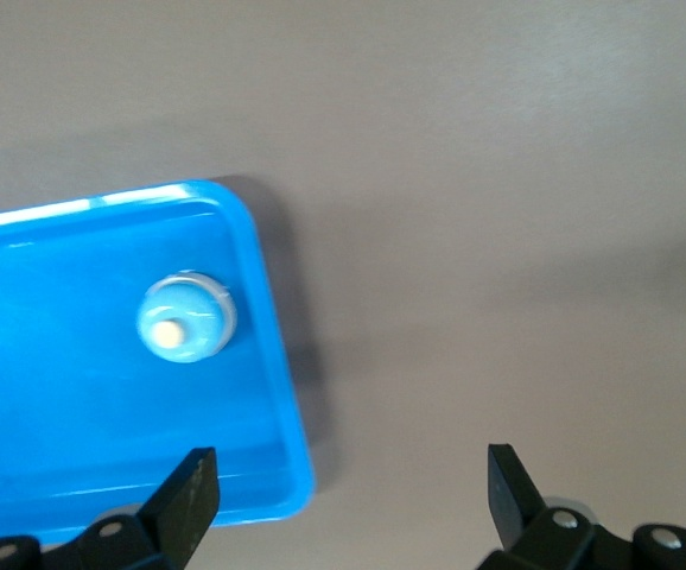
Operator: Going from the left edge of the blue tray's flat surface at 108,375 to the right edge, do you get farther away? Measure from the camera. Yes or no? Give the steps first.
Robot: Normal (right, down, forward): (-0.12, 0.27, -0.96)
Result: No.
